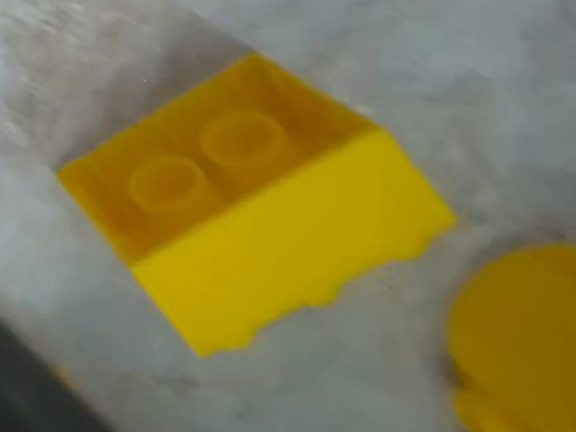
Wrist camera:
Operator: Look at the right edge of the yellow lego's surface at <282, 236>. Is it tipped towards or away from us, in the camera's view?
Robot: away
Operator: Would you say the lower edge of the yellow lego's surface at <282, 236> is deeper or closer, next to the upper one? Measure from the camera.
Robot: deeper
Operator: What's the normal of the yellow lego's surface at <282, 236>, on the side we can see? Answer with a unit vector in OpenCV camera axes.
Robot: x=0.48, y=0.43, z=-0.76
